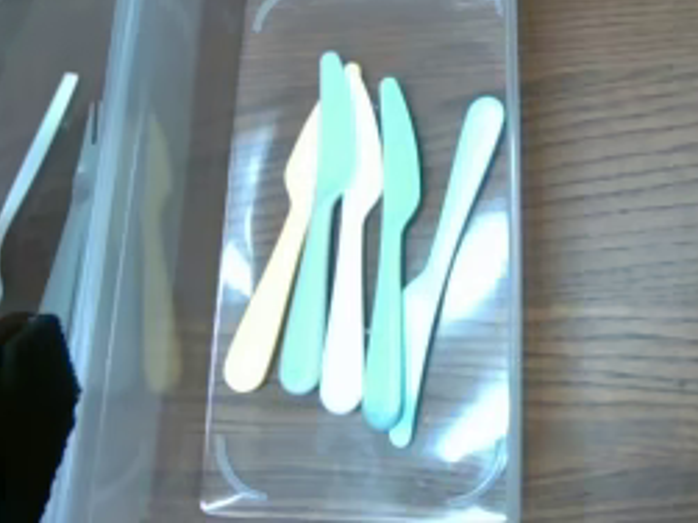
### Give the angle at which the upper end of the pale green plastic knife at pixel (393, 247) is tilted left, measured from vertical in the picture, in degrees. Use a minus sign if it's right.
-4

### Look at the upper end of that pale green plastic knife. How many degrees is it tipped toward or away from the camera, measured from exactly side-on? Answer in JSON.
{"direction": "away", "degrees": 6}

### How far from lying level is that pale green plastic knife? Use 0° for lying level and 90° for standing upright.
1°

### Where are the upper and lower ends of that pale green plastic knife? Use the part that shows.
(405, 79) and (379, 429)

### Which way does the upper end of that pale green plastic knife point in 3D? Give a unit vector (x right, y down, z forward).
x=0.08, y=-0.99, z=0.09

